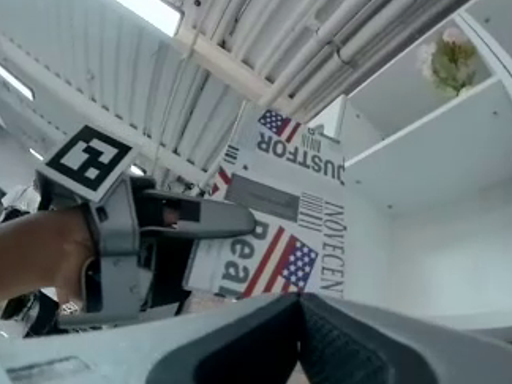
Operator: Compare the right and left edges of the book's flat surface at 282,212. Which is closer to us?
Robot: Left
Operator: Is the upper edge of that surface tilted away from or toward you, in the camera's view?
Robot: Away
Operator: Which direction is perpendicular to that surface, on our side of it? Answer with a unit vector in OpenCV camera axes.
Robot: x=0.28, y=-0.33, z=-0.90
